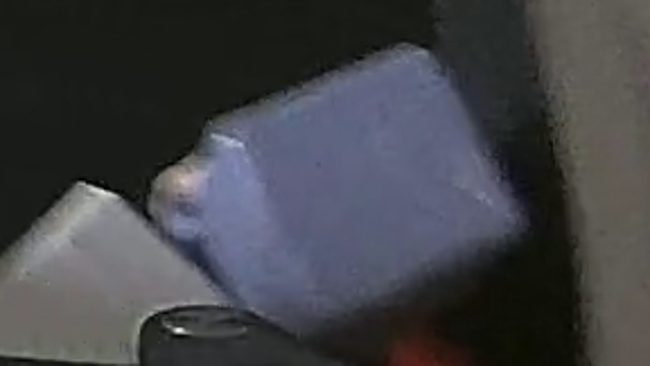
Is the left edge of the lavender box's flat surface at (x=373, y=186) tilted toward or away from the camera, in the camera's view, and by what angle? toward the camera by 19 degrees
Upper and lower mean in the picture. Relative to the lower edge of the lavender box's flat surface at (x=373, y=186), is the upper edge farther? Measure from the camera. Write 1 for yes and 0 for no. 1
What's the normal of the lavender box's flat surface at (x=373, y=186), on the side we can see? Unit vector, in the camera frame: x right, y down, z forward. [0.27, -0.44, -0.86]
